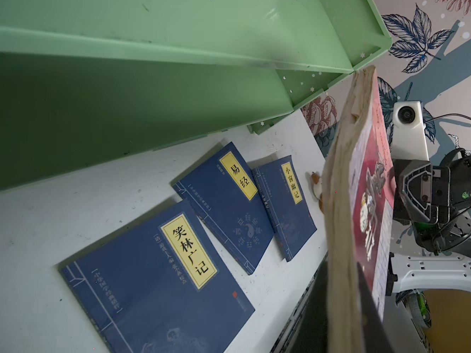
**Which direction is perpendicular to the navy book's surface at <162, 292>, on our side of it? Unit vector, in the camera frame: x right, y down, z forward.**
[0.54, -0.33, -0.77]

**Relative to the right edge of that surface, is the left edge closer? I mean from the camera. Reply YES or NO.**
YES

